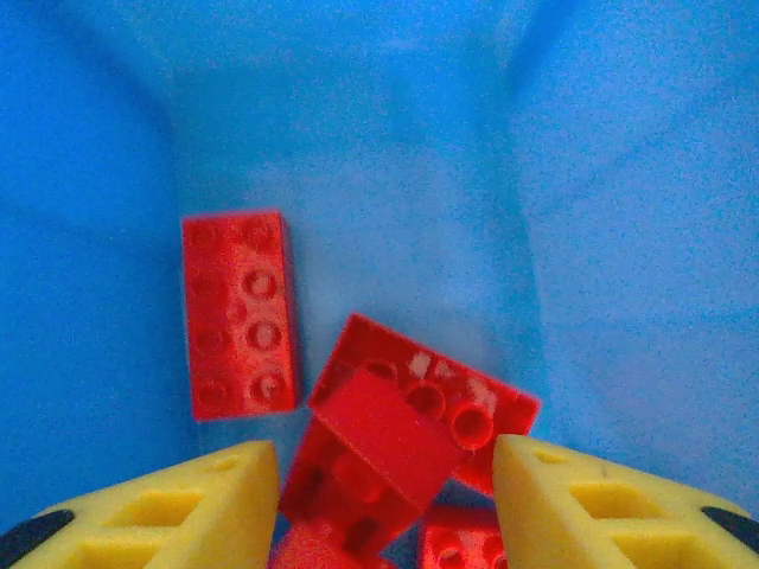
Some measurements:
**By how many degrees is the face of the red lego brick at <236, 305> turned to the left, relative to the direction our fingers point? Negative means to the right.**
-3

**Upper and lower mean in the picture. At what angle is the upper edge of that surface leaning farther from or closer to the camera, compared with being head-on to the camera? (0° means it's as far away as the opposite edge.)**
farther from the camera by 4 degrees

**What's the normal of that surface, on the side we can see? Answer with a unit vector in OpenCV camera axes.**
[0.04, -0.11, -0.99]

